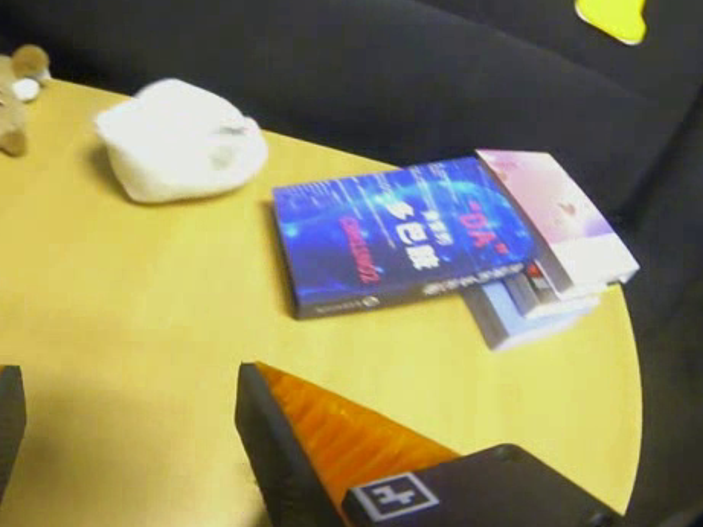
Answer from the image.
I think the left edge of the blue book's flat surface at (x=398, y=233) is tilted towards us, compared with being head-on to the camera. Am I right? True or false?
True.

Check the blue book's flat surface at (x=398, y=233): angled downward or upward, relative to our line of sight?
Up.

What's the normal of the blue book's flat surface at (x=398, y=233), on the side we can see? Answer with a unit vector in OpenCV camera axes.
x=0.10, y=-0.60, z=-0.79

